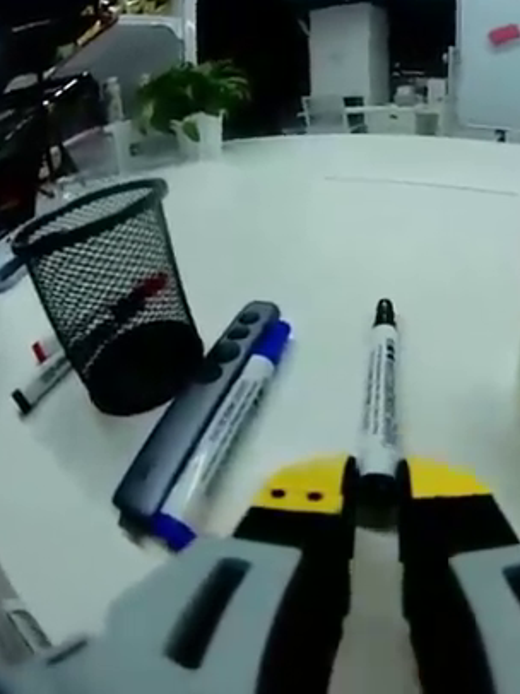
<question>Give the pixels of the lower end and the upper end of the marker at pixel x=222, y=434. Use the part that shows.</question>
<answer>x=164, y=545 and x=287, y=323</answer>
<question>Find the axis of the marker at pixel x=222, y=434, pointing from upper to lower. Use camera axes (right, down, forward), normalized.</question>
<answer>x=-0.42, y=0.64, z=-0.65</answer>
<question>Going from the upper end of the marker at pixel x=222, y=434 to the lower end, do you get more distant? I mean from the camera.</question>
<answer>no</answer>
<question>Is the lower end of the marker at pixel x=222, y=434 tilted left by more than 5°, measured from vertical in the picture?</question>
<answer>yes</answer>
